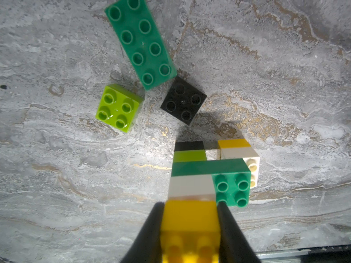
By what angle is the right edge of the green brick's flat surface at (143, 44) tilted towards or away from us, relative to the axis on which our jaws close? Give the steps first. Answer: Normal (right, down, forward): x=-0.09, y=0.37, z=-0.92
Line between the fingertips: x=0.99, y=0.00, z=-0.11
Result: 0°
